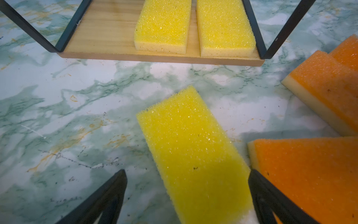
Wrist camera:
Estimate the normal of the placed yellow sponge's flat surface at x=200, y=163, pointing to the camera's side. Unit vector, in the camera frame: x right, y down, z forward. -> x=-0.04, y=-0.39, z=-0.92
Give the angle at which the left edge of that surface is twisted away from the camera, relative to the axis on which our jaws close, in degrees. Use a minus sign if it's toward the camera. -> -1
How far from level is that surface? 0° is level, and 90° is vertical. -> 1 degree
